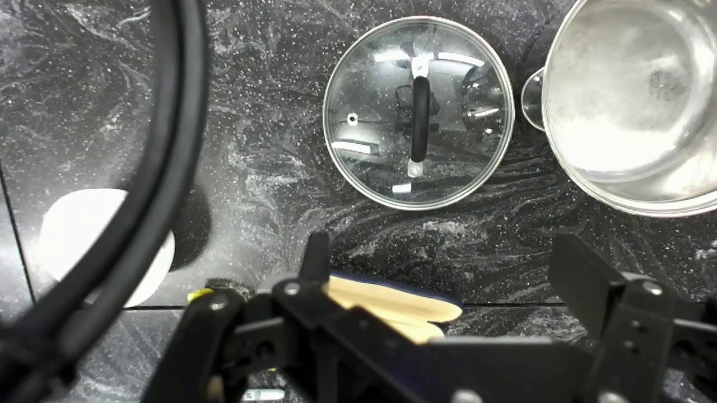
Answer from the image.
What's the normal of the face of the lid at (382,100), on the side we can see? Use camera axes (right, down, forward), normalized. x=-0.09, y=0.24, z=-0.97
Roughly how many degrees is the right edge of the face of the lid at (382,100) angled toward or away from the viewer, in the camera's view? 2 deg toward
